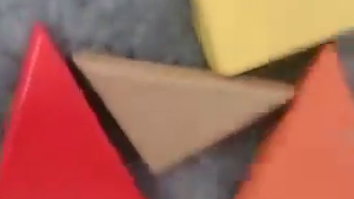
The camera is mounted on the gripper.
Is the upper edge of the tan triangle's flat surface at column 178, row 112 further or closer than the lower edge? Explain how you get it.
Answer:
Normal (right, down, forward): x=0.16, y=0.51, z=-0.84
Result: closer
